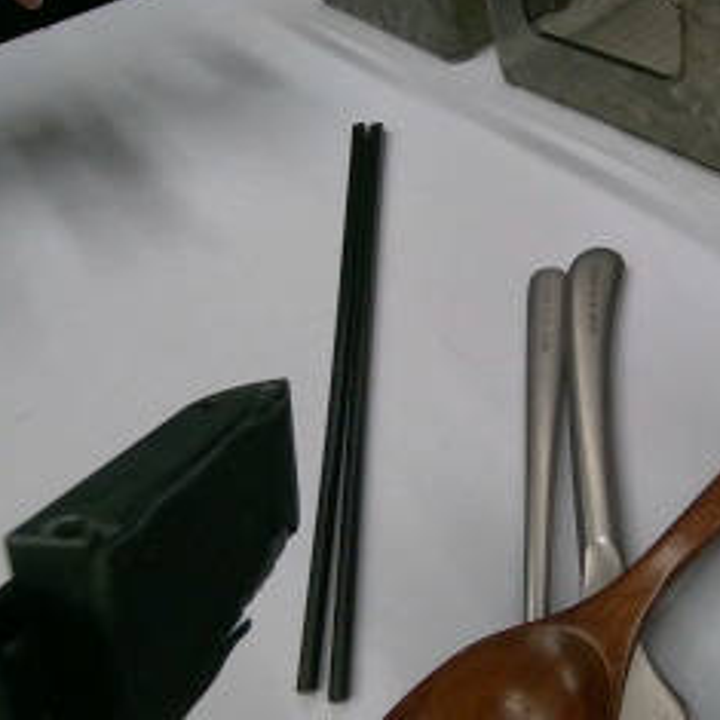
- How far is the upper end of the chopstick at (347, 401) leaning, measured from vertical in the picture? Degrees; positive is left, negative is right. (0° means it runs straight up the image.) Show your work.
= Ends: upper (369, 122); lower (324, 701)
Result: -4
